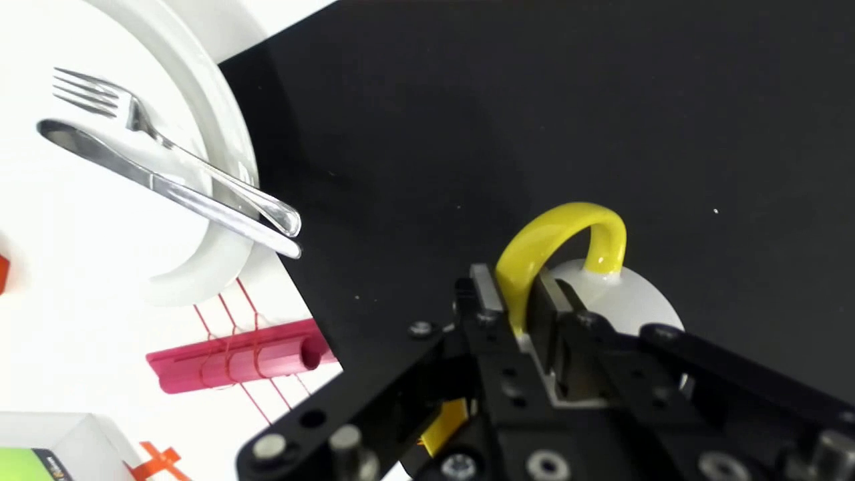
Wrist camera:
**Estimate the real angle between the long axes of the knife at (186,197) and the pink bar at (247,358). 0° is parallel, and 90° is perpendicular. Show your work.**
Ends: right (301,254); left (37,123)
Axis, left to right (right, down, forward): [0.89, 0.42, -0.16]
Other ends: right (332,339); left (148,381)
Other axis, left to right: [0.91, -0.26, -0.31]
Result: 41 degrees

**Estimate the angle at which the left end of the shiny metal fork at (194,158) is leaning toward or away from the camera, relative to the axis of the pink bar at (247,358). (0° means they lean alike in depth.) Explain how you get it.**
Ends: left (55,66); right (301,229)
Axis, right to left (right, down, forward): [-0.84, -0.54, 0.11]
Other ends: left (148,381); right (332,339)
Other axis, right to left: [-0.91, 0.26, 0.31]
Result: Toward by 5 degrees

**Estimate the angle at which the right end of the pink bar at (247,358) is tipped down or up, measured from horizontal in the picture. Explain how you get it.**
Ends: right (332,339); left (148,381)
Result: Up by 13 degrees

